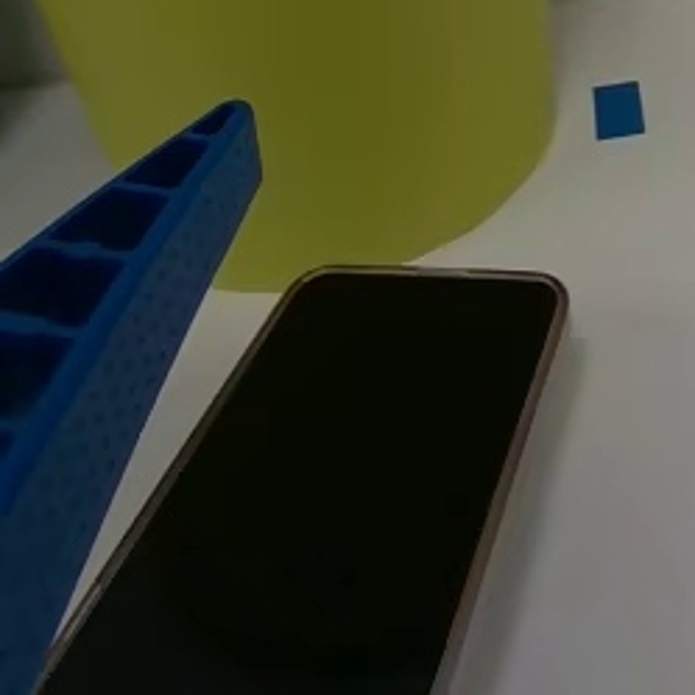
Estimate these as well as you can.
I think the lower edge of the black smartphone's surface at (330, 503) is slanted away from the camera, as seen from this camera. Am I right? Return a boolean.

False

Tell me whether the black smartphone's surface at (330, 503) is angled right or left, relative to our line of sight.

Left

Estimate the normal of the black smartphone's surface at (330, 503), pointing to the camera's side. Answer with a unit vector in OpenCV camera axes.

(-0.23, -0.72, -0.65)

